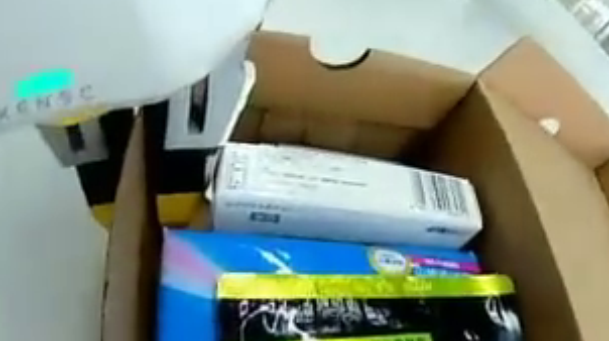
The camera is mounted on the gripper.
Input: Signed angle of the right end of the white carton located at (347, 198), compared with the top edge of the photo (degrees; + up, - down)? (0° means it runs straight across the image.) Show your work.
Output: Ends: right (482, 220); left (212, 185)
Result: -8
